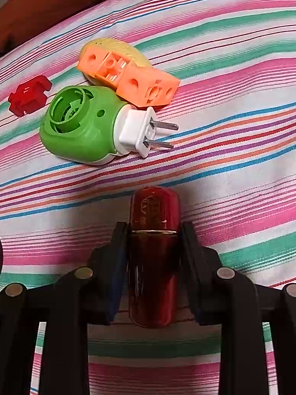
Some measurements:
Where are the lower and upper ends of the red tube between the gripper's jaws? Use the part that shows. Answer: column 150, row 328 and column 155, row 187
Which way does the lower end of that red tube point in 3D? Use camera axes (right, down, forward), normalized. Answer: [-0.04, 0.98, -0.19]
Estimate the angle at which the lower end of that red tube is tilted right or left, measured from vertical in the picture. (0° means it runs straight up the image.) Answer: 2° left.
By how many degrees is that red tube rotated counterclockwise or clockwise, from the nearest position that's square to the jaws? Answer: 2° clockwise.
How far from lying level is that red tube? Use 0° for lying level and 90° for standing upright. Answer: 1°.
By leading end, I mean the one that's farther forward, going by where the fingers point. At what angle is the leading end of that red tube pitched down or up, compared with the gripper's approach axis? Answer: 56° up.
